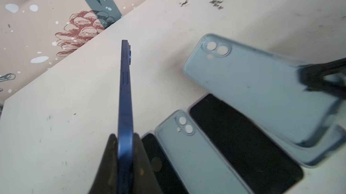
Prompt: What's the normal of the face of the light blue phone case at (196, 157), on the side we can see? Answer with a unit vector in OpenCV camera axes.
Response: (-0.21, -0.39, -0.90)

